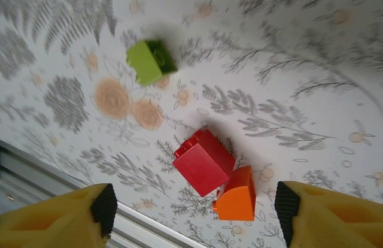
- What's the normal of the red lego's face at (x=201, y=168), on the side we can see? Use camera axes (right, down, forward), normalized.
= x=-0.31, y=0.32, z=-0.90
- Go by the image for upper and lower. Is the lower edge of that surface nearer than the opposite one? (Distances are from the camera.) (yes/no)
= no
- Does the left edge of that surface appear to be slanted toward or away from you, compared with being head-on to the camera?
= away
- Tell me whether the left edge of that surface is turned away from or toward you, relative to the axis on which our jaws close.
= away
